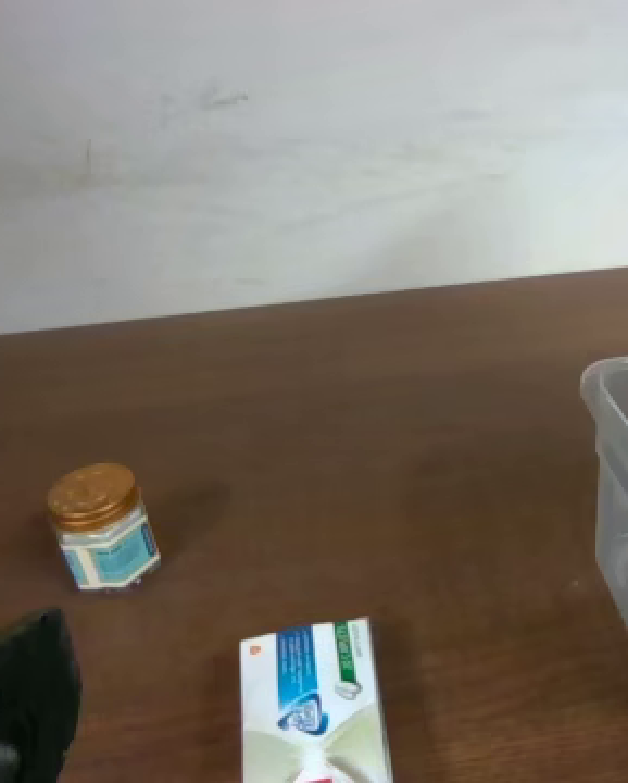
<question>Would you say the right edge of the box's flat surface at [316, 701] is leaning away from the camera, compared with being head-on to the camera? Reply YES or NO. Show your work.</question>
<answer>Normal (right, down, forward): (-0.12, -0.87, -0.48)
Result: NO</answer>
